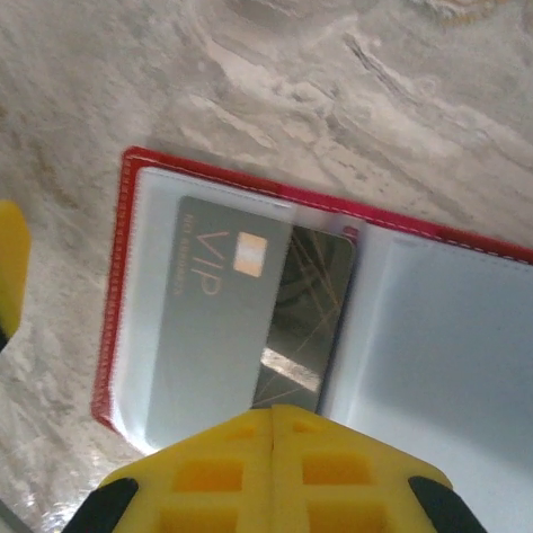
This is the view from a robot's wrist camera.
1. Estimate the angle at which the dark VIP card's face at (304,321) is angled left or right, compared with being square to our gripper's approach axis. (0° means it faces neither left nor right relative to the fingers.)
Left by 25°
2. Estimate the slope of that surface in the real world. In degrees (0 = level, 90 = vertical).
5°
